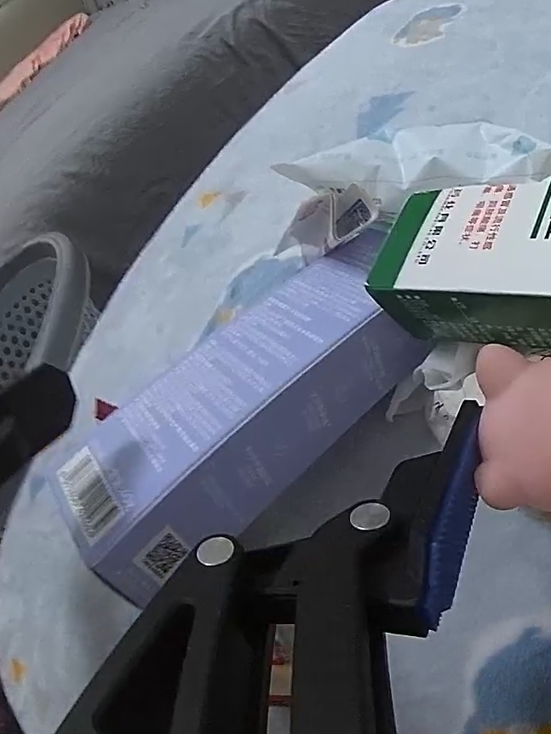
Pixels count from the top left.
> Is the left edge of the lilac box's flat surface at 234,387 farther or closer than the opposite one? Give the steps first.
Normal (right, down, forward): x=-0.33, y=-0.71, z=-0.62
Result: farther
